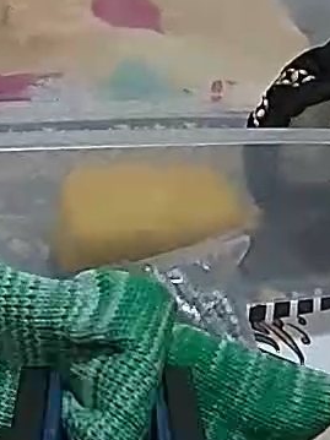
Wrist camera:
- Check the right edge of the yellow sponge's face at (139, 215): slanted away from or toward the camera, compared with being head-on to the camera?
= Away
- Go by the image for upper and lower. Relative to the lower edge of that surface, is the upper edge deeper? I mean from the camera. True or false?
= False
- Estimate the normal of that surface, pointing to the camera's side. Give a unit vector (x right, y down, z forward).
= [0.31, 0.66, -0.69]
